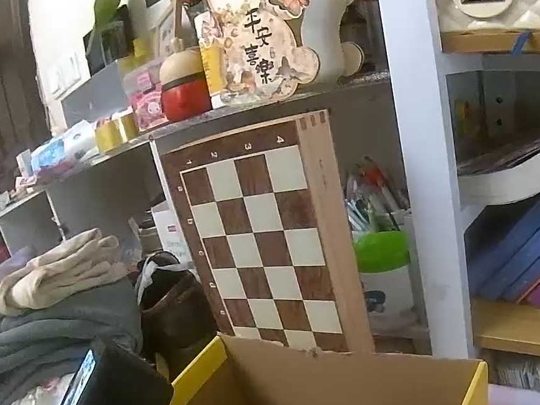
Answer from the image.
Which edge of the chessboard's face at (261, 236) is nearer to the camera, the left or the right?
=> right
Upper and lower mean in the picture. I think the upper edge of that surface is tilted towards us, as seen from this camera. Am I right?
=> yes
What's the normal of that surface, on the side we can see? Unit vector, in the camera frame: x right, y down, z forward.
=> (-0.57, 0.34, -0.75)
